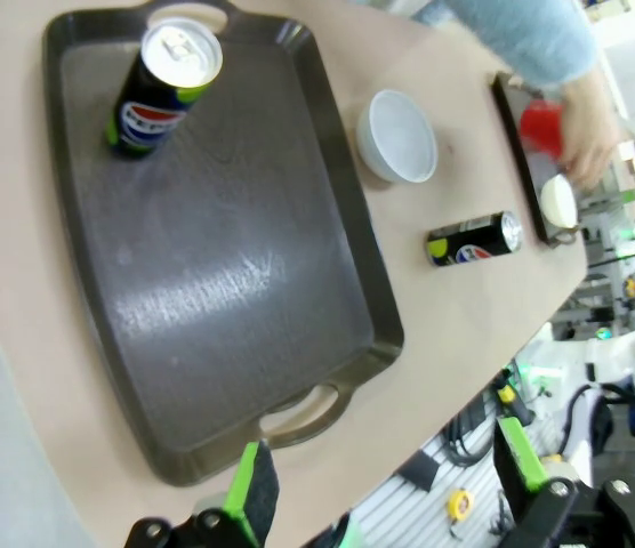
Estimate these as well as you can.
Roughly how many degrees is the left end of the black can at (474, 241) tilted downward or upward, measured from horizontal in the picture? 13 degrees downward.
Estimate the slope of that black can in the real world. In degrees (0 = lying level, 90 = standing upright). 89 degrees.
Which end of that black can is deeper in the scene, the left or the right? The left end.
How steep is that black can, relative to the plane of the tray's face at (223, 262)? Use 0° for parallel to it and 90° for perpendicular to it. 89 degrees.
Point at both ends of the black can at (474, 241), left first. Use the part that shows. (426, 251) and (522, 230)
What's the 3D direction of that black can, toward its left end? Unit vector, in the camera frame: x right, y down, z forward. x=-0.59, y=0.14, z=0.79
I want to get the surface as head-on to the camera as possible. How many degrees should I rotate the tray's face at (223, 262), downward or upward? Turn it 10 degrees downward.
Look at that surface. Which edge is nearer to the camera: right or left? The left edge.
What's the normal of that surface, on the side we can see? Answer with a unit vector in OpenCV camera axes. x=0.61, y=-0.13, z=-0.78
